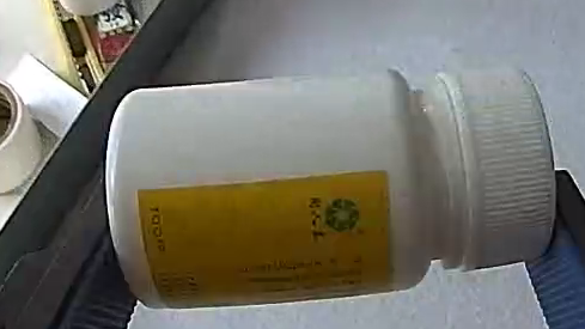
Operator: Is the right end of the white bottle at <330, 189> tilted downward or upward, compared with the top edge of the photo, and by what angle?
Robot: 6° upward.
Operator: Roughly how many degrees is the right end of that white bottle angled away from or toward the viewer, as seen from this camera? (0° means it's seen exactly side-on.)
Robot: 4° away from the viewer.
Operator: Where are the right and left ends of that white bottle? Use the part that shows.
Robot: <552, 161> and <107, 205>
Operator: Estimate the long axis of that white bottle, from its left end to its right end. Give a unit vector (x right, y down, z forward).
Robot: x=1.00, y=-0.09, z=0.02
